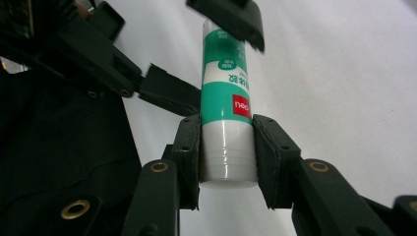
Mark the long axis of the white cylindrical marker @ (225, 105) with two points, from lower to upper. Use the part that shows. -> (228, 188) and (221, 18)
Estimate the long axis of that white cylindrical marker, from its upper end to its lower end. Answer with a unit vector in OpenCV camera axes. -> [0.00, 0.90, -0.45]
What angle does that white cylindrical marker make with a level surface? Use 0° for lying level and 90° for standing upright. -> 13°.
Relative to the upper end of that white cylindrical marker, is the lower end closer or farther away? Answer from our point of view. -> Closer.
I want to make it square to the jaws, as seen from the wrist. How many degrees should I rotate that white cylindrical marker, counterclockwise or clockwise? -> 0°.
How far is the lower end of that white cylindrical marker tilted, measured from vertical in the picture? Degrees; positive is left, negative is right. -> -2
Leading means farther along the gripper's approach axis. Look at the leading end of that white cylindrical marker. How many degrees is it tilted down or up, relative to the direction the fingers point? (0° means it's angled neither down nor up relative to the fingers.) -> 46° up.
